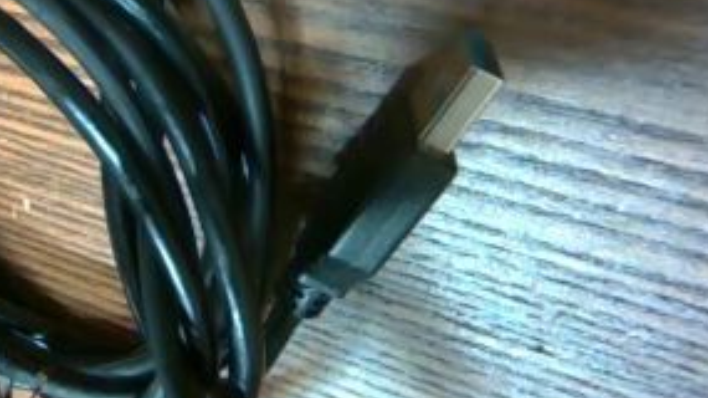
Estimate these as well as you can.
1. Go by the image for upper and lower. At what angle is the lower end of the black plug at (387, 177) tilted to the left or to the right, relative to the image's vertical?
33 deg left
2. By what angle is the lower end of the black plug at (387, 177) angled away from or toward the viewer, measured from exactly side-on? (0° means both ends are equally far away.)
15 deg away
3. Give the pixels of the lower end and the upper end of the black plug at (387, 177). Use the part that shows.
(300, 313) and (477, 35)
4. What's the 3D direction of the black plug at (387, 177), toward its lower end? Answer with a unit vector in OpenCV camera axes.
(-0.50, 0.81, 0.29)
